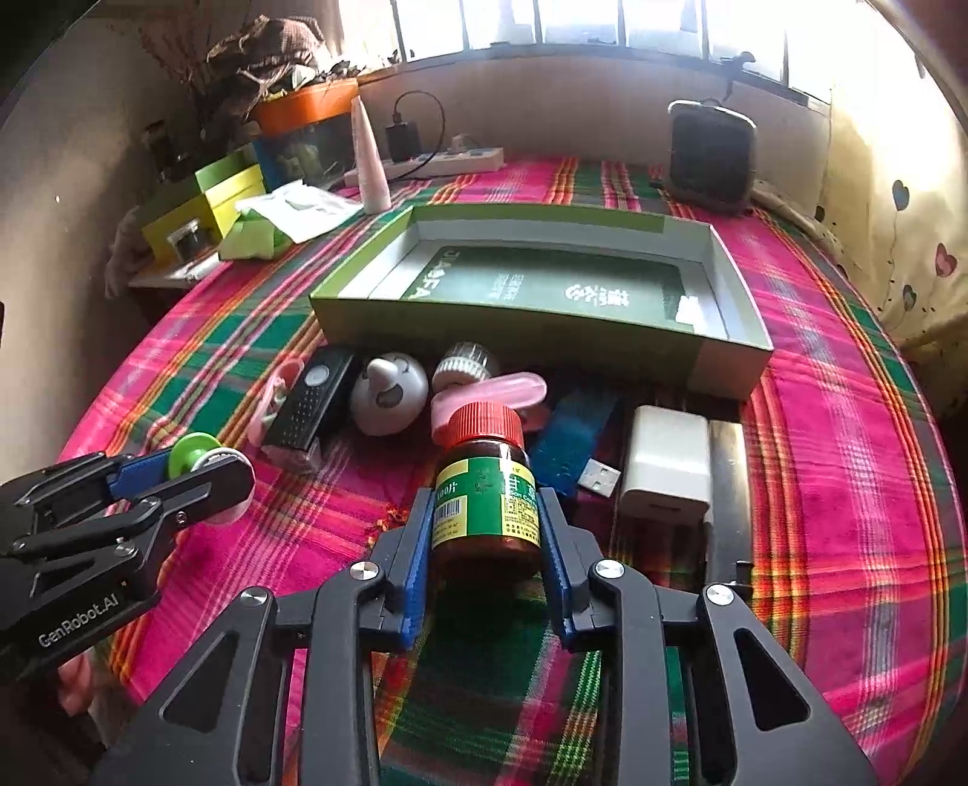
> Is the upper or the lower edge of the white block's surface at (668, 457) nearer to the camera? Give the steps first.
Normal (right, down, forward): x=-0.09, y=-0.69, z=-0.72
Result: Lower
